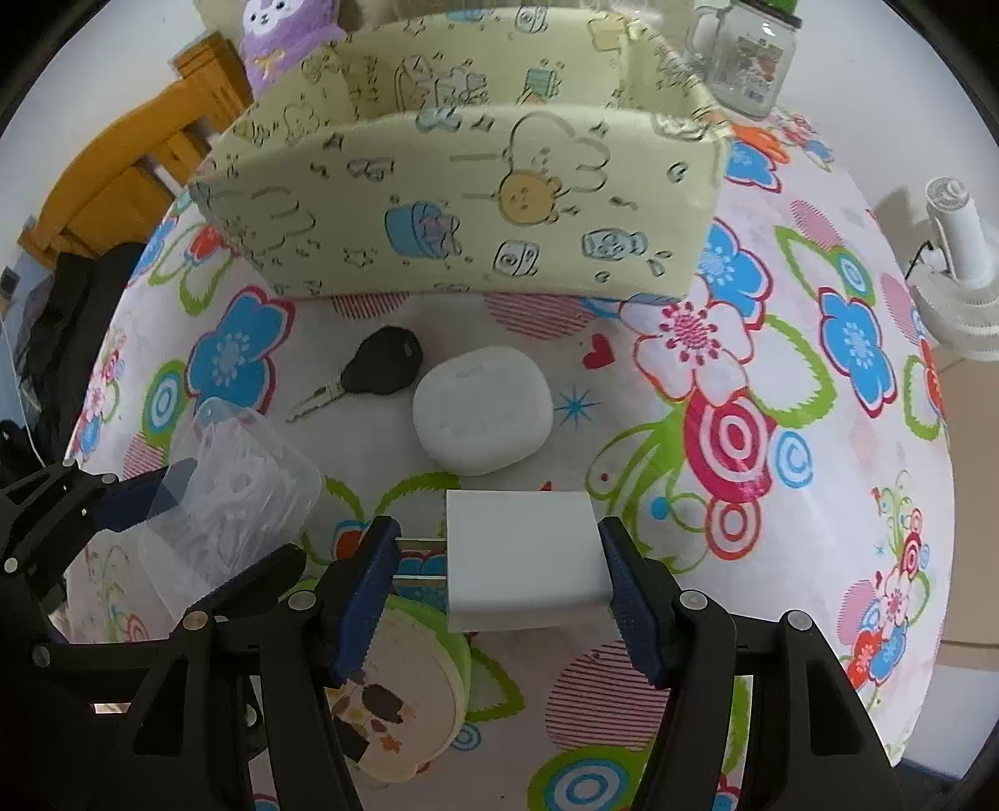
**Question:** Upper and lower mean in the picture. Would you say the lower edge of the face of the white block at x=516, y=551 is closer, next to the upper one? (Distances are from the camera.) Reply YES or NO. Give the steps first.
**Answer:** Normal (right, down, forward): [0.13, -0.67, -0.73]
Result: YES

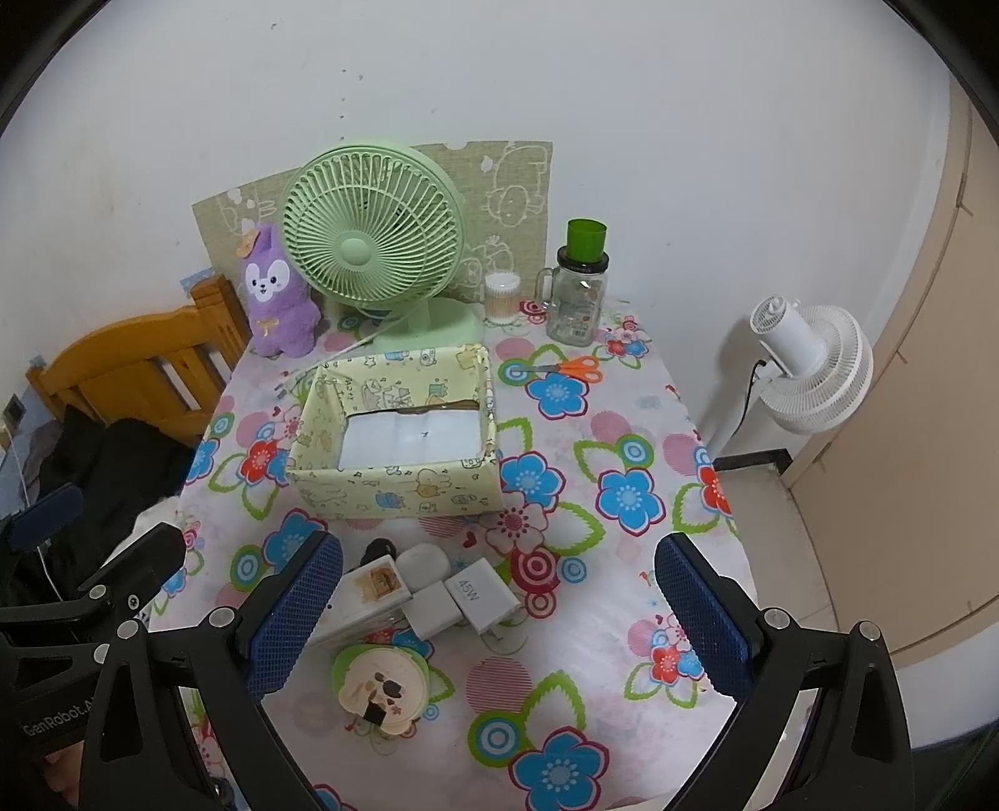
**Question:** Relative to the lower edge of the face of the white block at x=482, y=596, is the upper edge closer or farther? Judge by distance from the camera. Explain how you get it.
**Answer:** Normal (right, down, forward): [-0.02, -0.67, -0.74]
Result: Farther.

